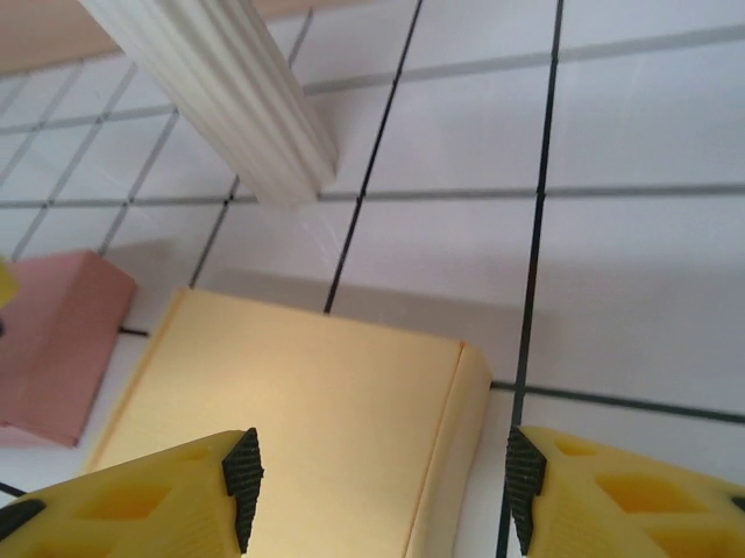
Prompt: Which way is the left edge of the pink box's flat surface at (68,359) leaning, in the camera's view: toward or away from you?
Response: toward

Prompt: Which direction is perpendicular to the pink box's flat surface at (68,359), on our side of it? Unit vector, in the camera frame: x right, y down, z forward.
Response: (0.92, -0.12, -0.37)

